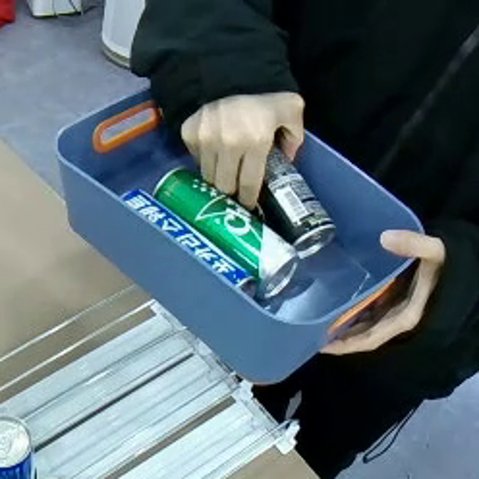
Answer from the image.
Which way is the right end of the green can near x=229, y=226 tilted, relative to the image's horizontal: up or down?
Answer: down
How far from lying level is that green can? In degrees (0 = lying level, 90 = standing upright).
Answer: 1 degree
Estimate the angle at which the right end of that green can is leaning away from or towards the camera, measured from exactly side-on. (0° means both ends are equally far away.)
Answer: towards the camera by 23 degrees
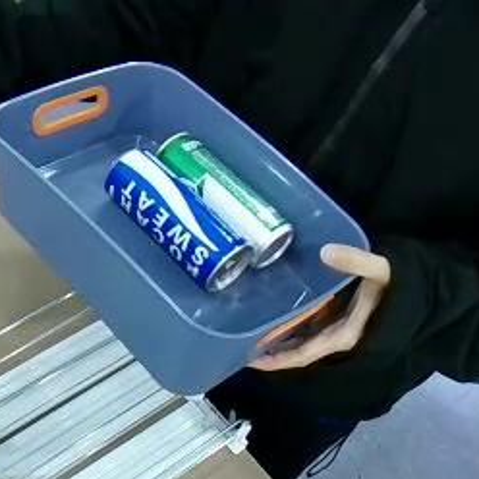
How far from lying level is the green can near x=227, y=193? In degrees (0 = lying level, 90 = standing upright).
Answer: 2 degrees
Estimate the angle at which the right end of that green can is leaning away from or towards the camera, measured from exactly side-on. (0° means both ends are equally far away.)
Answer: towards the camera by 24 degrees
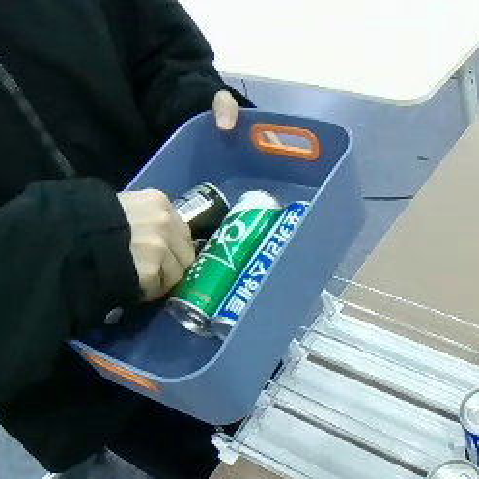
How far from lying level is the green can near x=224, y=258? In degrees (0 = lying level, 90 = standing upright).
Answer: 2 degrees
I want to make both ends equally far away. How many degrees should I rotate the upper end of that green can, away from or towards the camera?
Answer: turn it towards the camera by 24 degrees
